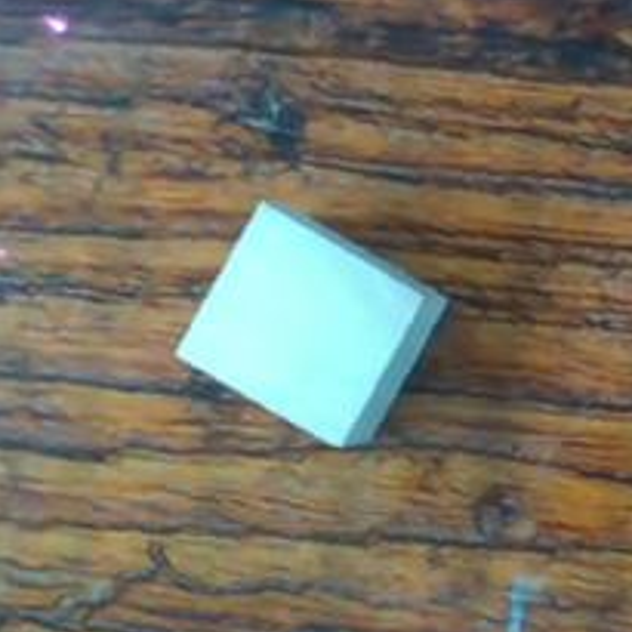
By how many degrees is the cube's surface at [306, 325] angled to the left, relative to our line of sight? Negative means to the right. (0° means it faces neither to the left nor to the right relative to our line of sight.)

13

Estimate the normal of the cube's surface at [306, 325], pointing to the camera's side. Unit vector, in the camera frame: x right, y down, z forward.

x=-0.21, y=-0.06, z=-0.98

